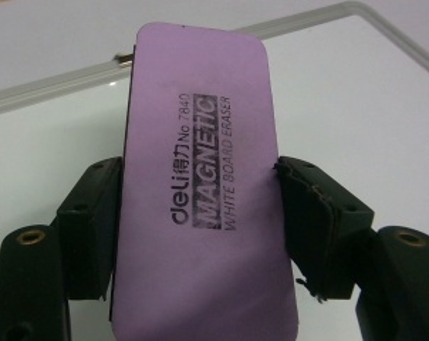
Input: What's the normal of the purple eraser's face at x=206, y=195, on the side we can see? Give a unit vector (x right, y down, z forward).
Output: (0.25, -0.37, -0.89)
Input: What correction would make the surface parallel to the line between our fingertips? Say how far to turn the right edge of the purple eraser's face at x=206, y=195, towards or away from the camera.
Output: Turn it 7 degrees towards the camera.
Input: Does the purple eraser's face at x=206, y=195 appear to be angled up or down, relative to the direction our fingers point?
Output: Up.
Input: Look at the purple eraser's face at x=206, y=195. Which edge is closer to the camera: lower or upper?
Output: The lower edge.
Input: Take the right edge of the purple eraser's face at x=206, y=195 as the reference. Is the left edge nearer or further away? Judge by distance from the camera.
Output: Nearer.
